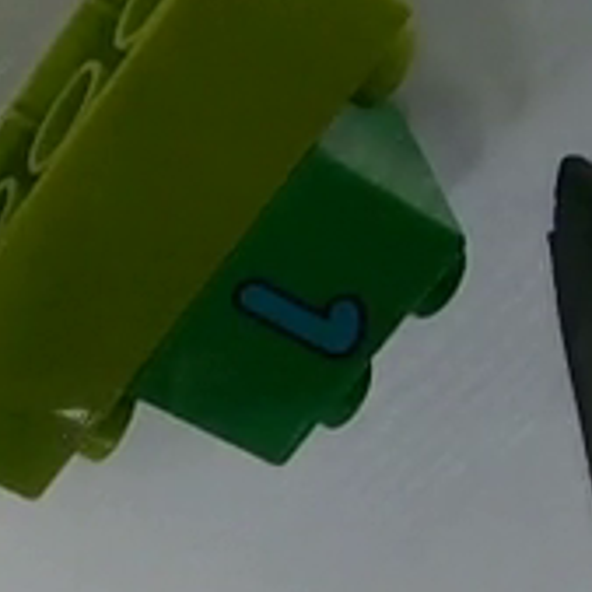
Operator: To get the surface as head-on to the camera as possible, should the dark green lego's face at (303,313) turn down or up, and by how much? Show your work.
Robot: Normal (right, down, forward): [0.16, 0.53, -0.83]
Result: Turn it up by 33 deg
